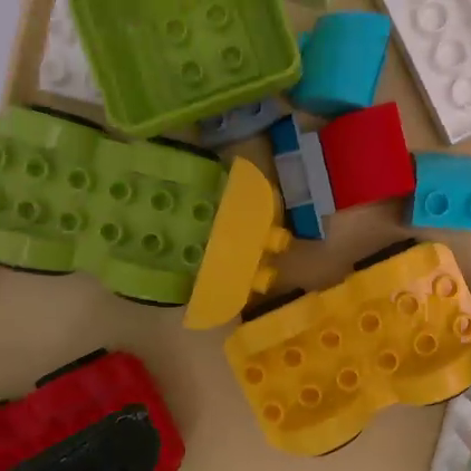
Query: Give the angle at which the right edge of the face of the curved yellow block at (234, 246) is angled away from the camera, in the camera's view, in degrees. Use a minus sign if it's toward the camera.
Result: -14
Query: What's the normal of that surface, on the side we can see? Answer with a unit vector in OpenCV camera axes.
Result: (-0.24, -0.01, -0.97)
